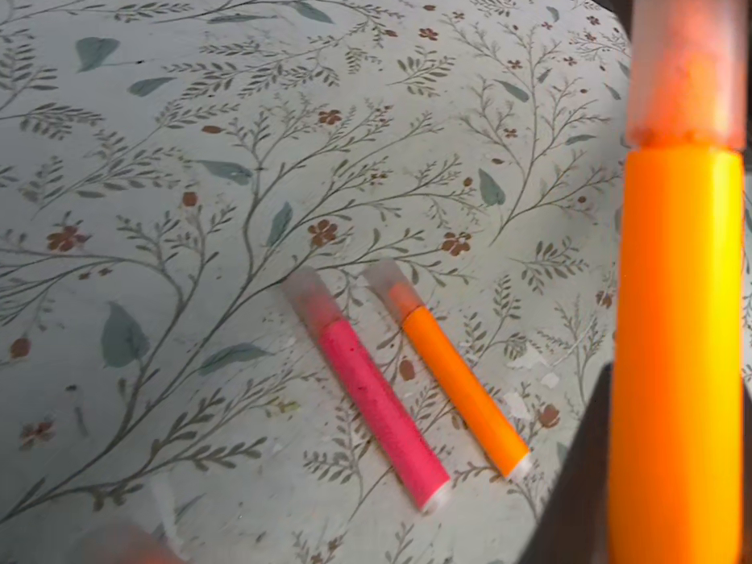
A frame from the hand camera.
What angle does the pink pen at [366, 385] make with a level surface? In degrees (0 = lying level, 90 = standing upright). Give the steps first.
Ends: upper [294, 271]; lower [441, 504]
Axis, lower to upper (right, down, forward): x=-0.54, y=-0.74, z=0.41
Up: x=0.10, y=-0.53, z=-0.84
Result: 0 degrees.

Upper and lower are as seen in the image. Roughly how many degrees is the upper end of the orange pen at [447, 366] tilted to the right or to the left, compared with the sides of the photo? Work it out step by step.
Ends: upper [374, 261]; lower [524, 475]
Result: To the left by 35 degrees.

